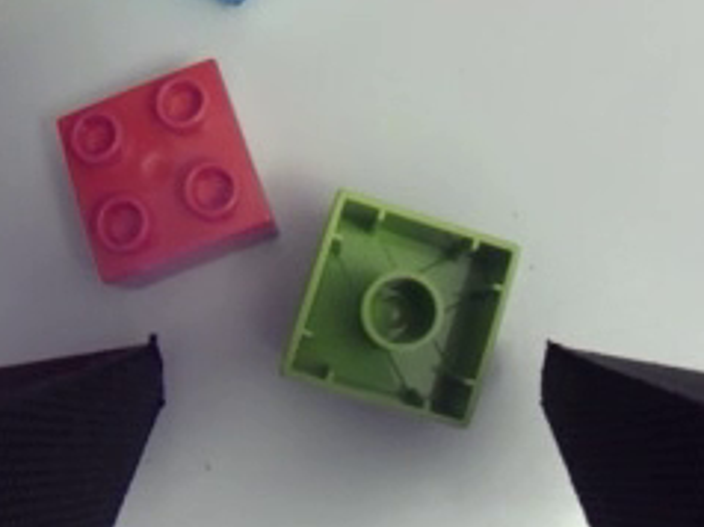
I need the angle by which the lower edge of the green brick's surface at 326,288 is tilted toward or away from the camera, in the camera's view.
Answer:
7 degrees toward the camera.
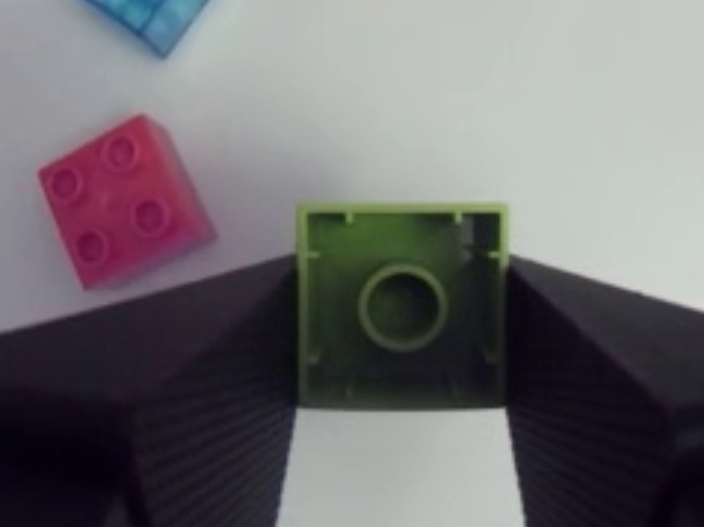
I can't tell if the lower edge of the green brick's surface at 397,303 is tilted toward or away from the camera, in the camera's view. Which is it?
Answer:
Away from the camera.
